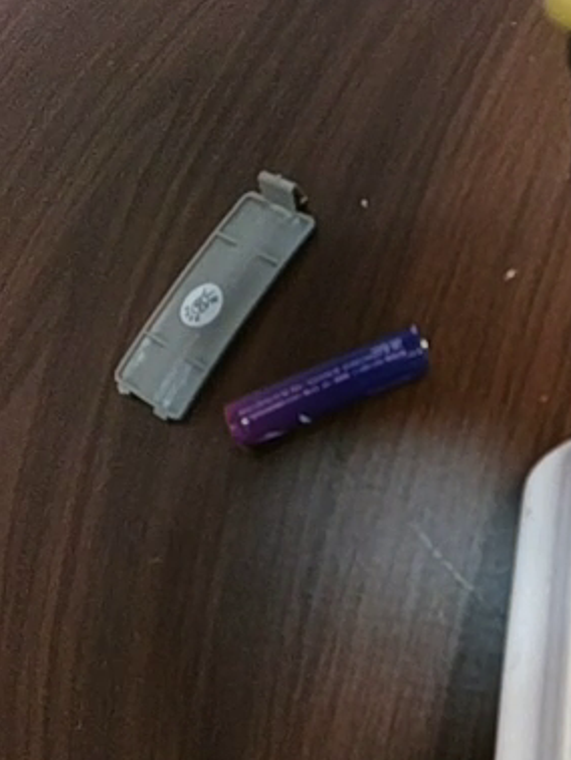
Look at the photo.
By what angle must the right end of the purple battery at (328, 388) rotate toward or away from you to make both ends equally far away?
turn it away from me by 7 deg
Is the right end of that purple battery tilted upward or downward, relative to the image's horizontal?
up
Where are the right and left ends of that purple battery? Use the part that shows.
(427, 347) and (230, 432)
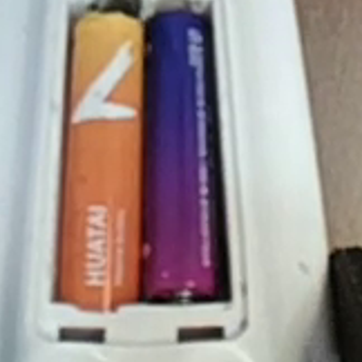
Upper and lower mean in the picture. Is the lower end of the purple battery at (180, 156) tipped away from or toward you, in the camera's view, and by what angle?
toward by 24 deg
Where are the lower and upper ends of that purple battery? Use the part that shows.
(185, 301) and (174, 11)
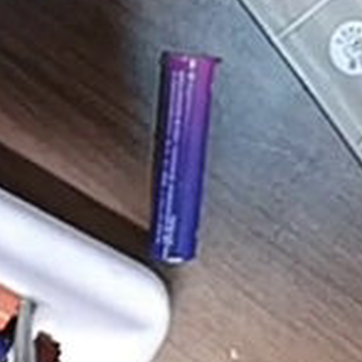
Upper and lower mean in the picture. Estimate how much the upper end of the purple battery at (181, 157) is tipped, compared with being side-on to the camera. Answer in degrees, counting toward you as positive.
7
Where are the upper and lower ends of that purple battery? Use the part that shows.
(185, 53) and (175, 261)
